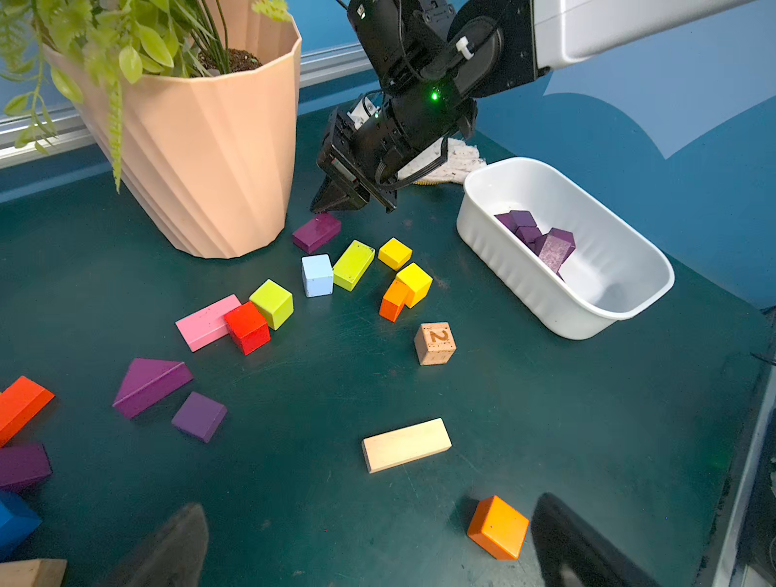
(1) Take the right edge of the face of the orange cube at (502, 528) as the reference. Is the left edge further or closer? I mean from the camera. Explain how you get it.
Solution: Normal (right, down, forward): [0.17, -0.59, -0.79]
Result: closer
